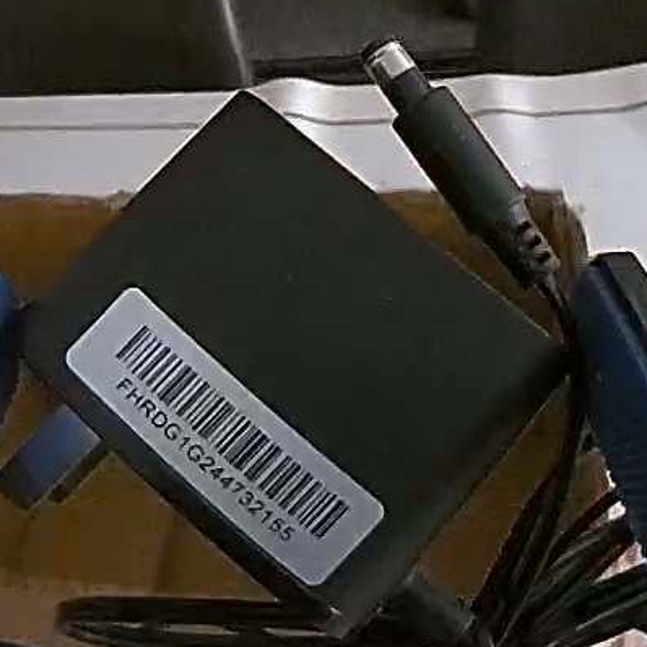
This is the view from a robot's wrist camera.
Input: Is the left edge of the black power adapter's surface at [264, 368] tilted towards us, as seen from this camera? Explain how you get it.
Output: Normal (right, down, forward): [-0.09, -0.26, -0.96]
Result: No.
